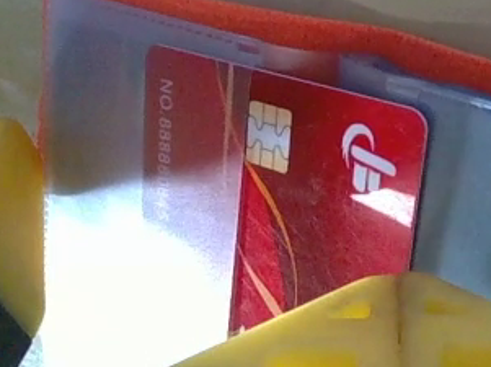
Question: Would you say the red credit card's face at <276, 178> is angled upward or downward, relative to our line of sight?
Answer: Down.

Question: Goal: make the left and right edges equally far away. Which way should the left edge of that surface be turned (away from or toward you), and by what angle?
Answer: Turn it 35 deg toward me.

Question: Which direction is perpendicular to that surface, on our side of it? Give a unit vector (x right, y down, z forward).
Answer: x=-0.59, y=0.31, z=-0.75

